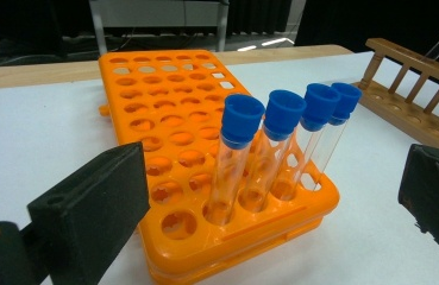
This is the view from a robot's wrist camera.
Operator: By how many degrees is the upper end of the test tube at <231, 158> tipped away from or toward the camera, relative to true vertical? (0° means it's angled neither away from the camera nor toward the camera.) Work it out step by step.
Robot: Ends: upper <246, 95>; lower <215, 224>
Axis, lower to upper (right, down, forward): (0.14, -0.73, -0.67)
Up: (0.09, -0.75, -0.65)
Result: 1 degree toward
